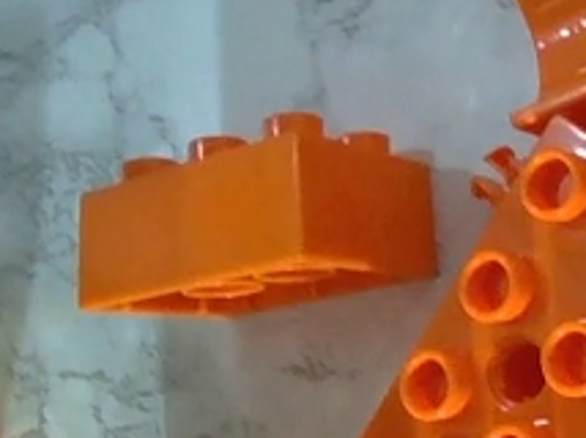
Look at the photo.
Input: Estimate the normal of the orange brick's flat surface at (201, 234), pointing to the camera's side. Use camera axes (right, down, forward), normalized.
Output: (-0.69, -0.10, -0.72)
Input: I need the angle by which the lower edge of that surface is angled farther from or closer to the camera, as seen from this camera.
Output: 8° closer
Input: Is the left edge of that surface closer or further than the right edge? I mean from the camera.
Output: further
